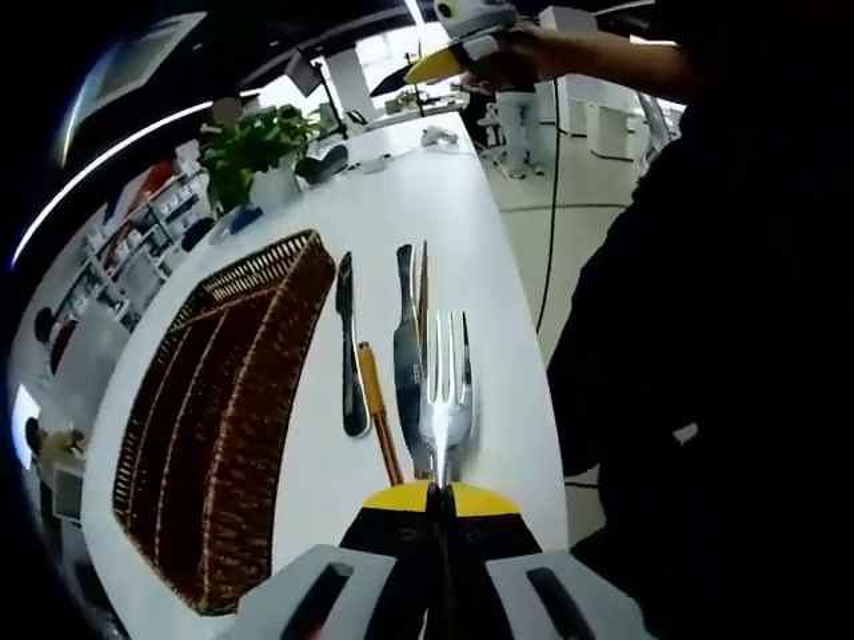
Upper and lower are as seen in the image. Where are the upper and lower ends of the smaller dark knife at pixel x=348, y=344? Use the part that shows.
x=343, y=252 and x=360, y=436
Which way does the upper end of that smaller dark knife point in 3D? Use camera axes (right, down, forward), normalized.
[-0.25, -0.66, 0.70]
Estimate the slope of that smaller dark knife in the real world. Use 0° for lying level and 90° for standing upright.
0 degrees
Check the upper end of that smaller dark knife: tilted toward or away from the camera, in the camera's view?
away
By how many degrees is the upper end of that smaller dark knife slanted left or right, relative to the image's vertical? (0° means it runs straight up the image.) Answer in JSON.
{"direction": "left", "degrees": 5}
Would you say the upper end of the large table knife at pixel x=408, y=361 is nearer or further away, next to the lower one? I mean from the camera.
further away
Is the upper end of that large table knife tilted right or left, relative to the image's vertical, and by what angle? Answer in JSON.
{"direction": "left", "degrees": 2}
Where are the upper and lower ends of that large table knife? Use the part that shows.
x=406, y=244 and x=414, y=477
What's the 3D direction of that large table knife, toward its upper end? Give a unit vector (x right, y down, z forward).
[-0.07, -0.69, 0.72]
